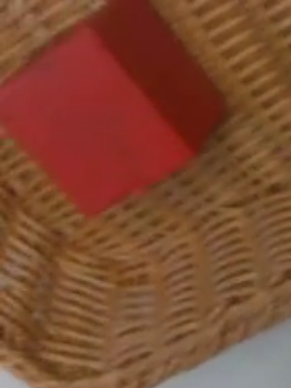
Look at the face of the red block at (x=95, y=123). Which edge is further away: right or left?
the left edge

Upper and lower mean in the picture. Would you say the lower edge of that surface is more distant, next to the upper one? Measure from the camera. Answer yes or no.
yes

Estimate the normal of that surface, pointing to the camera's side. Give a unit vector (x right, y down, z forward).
[-0.30, 0.45, -0.84]

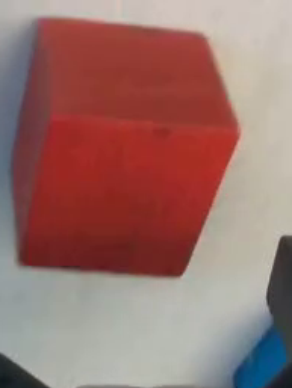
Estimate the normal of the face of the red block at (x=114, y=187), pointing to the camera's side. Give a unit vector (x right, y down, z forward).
[0.13, 0.63, -0.77]

